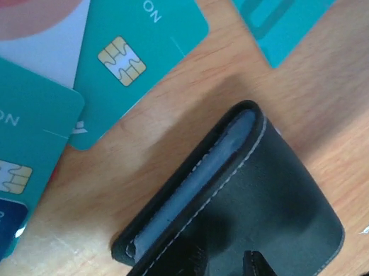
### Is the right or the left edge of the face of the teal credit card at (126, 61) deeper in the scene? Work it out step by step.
Normal (right, down, forward): [0.42, 0.33, -0.85]
Result: right

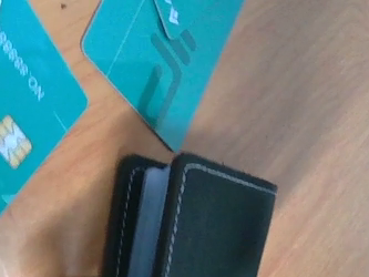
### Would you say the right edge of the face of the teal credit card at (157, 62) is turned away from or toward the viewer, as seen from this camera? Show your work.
Normal (right, down, forward): [0.80, 0.02, -0.60]
Result: away

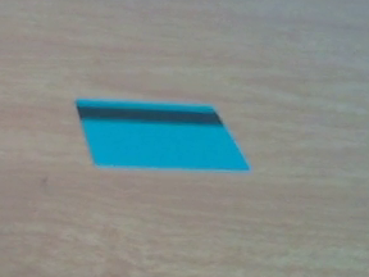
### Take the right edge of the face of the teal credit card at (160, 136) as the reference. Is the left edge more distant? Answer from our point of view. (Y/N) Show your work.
Normal (right, down, forward): [0.37, -0.73, -0.58]
Result: N

